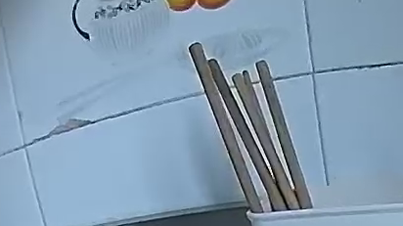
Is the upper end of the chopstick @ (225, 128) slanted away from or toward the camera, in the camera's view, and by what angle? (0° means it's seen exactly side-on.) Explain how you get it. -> Ends: upper (194, 43); lower (257, 214)
Axis, lower to upper (right, down, forward): x=-0.36, y=-0.93, z=-0.09
Result: Toward by 7°
